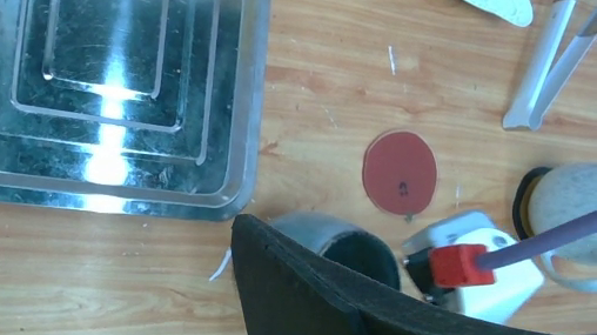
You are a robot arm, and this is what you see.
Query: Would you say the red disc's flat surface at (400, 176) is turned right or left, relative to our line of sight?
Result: right
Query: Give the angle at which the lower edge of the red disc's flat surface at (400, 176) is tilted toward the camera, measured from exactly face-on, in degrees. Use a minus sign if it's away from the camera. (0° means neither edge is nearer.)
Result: 1
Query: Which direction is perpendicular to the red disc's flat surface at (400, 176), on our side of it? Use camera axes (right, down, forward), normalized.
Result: x=0.62, y=-0.02, z=-0.78
